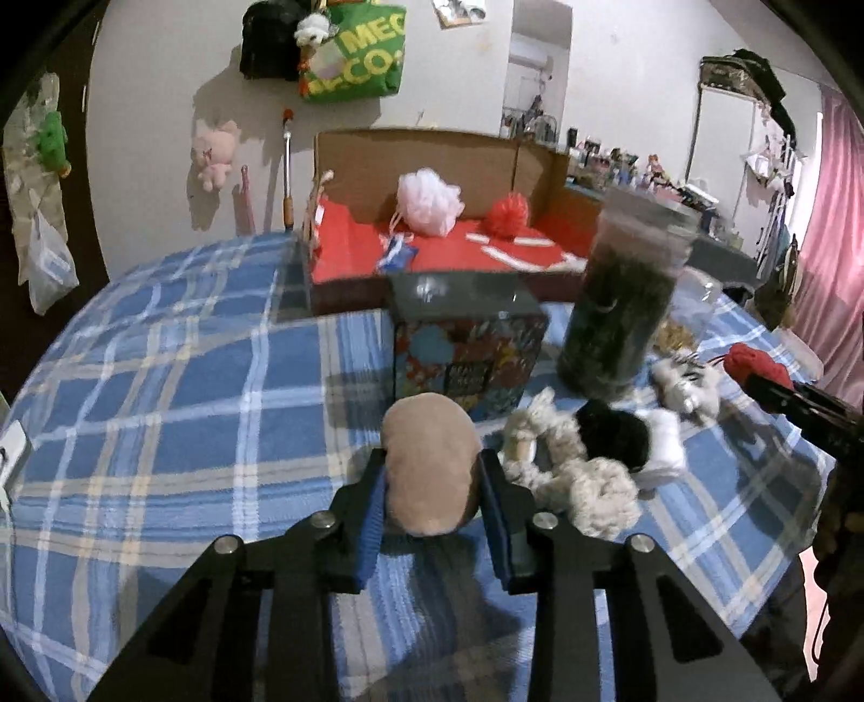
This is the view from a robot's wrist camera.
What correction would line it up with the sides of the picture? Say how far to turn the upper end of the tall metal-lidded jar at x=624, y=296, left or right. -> turn it left by 18°
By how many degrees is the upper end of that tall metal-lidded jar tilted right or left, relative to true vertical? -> left by 3°
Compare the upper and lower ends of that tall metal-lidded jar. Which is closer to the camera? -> upper
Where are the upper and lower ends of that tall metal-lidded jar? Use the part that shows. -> x=651, y=192 and x=586, y=397
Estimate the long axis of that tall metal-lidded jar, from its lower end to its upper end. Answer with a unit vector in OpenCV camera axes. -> x=0.05, y=-0.82, z=-0.57
